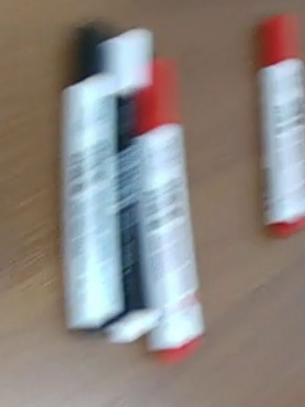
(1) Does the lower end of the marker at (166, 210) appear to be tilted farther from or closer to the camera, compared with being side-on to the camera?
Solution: Closer.
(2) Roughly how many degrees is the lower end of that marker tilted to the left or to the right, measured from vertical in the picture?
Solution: 6° right.
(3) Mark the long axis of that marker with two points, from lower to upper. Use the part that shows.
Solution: (185, 360) and (155, 59)
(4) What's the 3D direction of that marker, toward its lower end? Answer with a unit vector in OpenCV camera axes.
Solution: [0.08, 0.97, -0.24]
